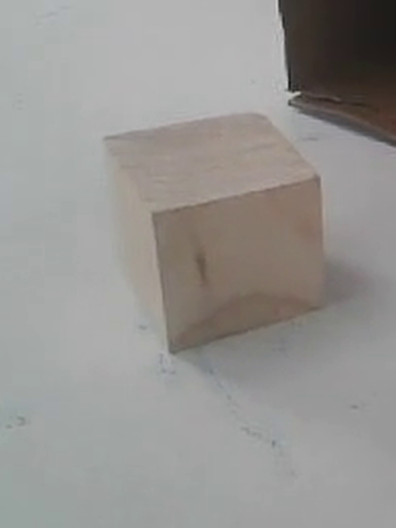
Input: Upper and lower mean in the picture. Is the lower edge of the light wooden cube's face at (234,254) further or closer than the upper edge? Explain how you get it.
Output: Normal (right, down, forward): (0.32, 0.53, -0.79)
Result: Further.
